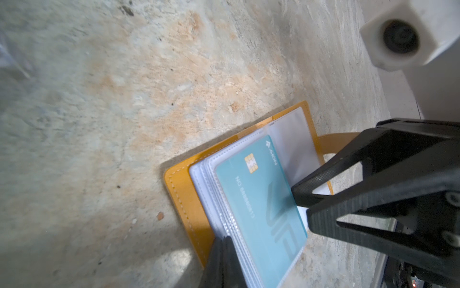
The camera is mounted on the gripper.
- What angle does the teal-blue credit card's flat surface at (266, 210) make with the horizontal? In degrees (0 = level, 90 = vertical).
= 1°
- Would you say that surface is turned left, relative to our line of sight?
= no
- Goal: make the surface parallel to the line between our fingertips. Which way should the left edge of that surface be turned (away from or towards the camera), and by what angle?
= turn it away from the camera by 32°
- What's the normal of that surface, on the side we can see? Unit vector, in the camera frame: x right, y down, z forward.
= [0.58, -0.18, -0.79]
